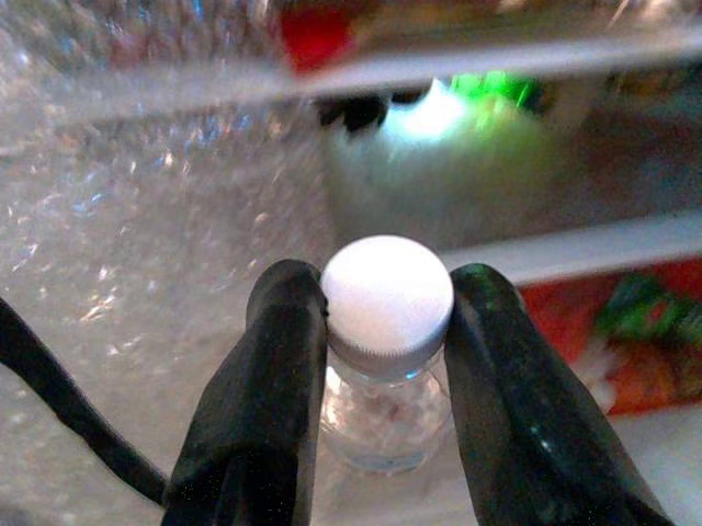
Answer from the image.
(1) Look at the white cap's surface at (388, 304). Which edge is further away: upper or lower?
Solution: the upper edge
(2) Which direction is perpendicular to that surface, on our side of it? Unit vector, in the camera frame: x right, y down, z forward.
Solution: [-0.07, -0.49, -0.87]
